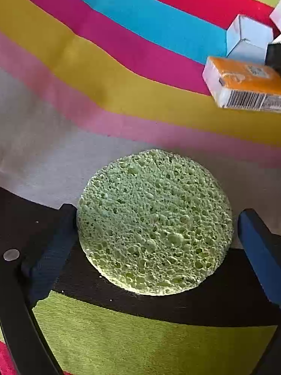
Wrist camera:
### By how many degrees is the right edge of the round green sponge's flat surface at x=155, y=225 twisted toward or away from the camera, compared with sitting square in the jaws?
away from the camera by 1°

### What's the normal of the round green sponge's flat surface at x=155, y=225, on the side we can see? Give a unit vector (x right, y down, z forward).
(-0.04, -0.24, -0.97)

